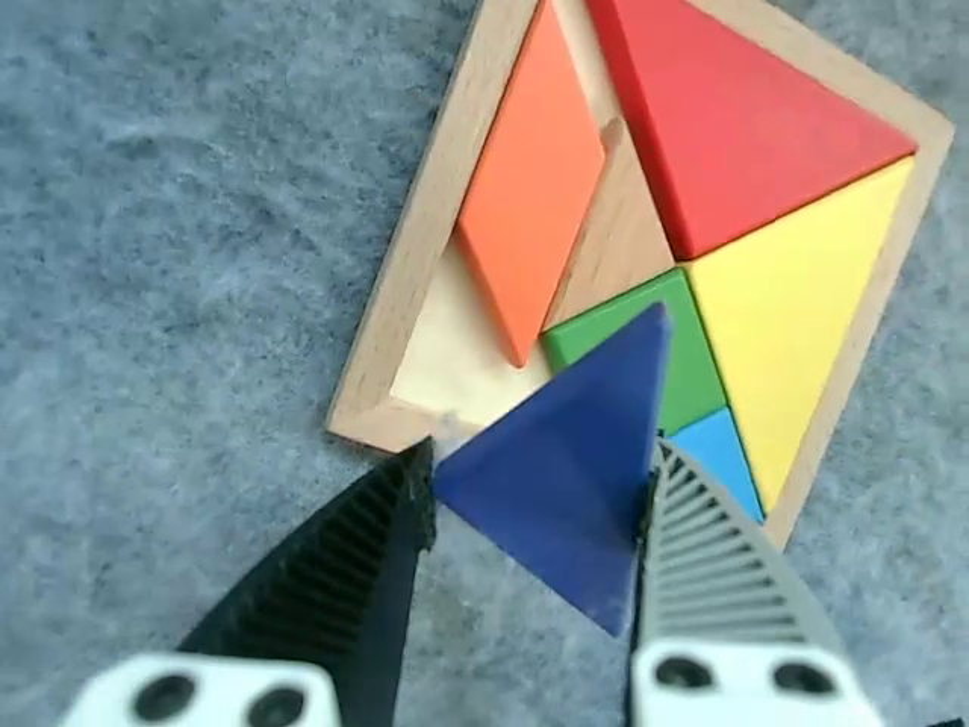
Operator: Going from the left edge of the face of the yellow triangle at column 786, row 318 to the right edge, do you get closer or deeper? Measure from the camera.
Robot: Deeper.
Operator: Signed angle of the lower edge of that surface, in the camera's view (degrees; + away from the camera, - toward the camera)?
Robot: 7
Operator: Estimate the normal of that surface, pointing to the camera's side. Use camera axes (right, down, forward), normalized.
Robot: (0.30, 0.15, -0.94)
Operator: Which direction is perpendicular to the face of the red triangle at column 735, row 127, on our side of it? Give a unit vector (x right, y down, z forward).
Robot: (0.28, 0.12, -0.95)
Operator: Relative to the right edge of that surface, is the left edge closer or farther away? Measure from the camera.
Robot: Closer.
